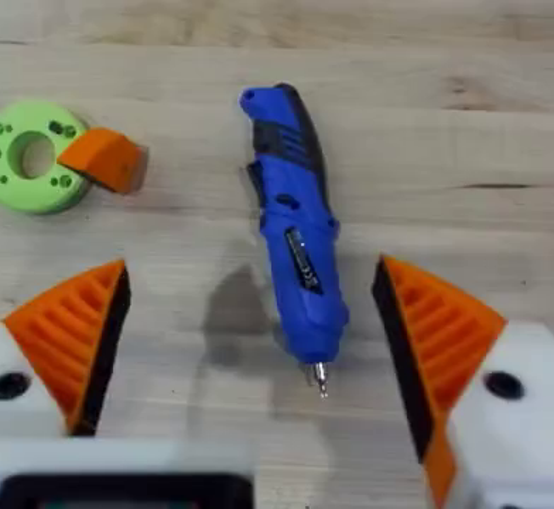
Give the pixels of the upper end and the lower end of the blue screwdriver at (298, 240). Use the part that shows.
(271, 83) and (325, 396)
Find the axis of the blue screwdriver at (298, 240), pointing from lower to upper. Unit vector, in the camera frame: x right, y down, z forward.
x=-0.16, y=-0.98, z=0.12
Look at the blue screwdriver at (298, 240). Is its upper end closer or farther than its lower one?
Farther
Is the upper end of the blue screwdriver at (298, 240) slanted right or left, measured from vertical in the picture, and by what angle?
Left by 10 degrees
